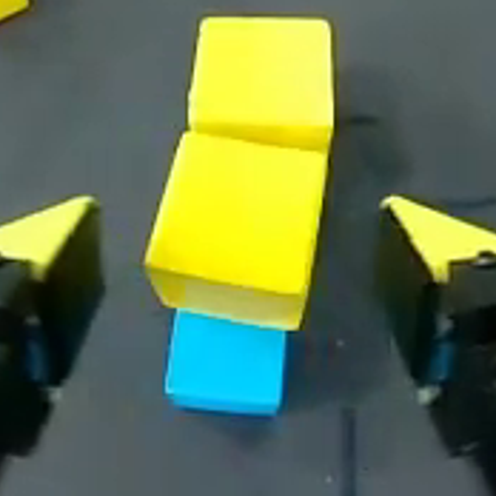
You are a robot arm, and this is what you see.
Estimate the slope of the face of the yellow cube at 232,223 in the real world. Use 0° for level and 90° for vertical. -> 2 degrees
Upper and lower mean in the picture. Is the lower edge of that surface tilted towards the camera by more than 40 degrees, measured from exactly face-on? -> no
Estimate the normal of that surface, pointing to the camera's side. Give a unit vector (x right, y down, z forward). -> [-0.06, -0.35, -0.94]
